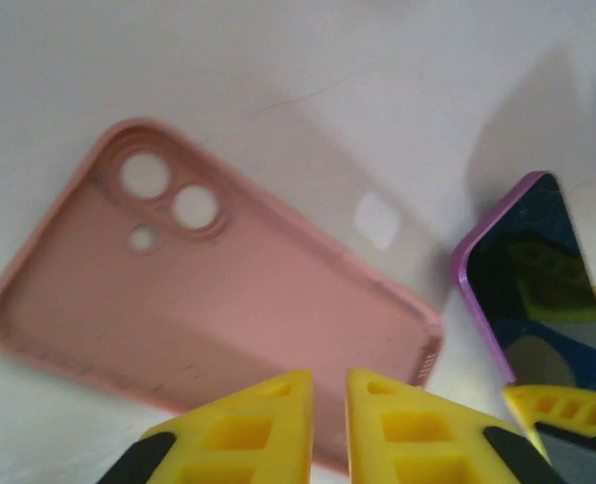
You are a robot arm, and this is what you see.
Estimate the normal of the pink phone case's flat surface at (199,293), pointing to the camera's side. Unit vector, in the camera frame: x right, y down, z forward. x=0.42, y=0.03, z=-0.90
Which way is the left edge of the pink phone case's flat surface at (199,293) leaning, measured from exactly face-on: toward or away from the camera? Toward
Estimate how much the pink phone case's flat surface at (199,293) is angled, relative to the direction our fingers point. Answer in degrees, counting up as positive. 23
